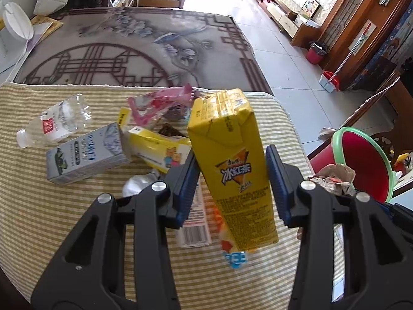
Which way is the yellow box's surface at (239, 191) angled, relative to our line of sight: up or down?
Down.
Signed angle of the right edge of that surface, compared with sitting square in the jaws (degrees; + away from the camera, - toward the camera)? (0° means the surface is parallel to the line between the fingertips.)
6
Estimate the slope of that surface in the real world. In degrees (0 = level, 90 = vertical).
57 degrees.
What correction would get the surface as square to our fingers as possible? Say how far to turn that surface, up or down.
Turn it 1 degree up.
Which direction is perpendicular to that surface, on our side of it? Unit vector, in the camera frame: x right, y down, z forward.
(-0.02, 0.53, -0.85)
